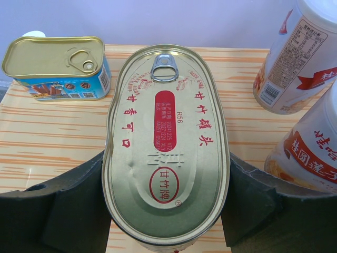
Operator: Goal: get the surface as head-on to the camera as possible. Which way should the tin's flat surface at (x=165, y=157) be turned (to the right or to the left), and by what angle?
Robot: 0°
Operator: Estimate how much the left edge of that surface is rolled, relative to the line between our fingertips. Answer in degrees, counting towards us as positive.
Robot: 1
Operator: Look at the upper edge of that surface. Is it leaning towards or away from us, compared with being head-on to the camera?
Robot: away
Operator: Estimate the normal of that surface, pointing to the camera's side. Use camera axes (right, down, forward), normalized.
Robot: (0.02, -0.50, -0.87)
